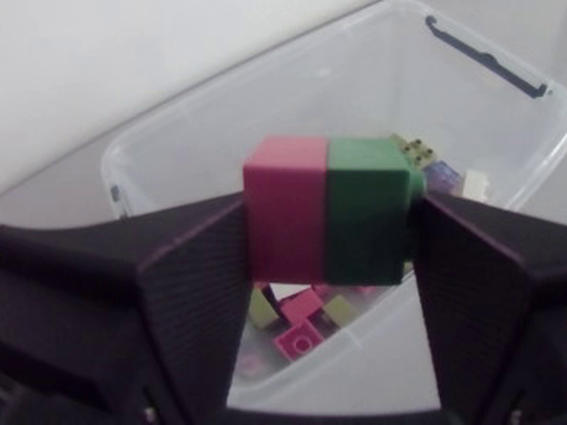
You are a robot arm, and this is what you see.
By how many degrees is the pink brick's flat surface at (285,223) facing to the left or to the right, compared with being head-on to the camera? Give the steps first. Normal (right, down, forward): [-0.13, 0.40, -0.91]
Result: 8 degrees left.
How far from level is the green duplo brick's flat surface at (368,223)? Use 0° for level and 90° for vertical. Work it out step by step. Normal (right, down, forward): [-0.16, 0.40, -0.90]
Up: [-0.16, -0.48, -0.86]
Result: 52 degrees.
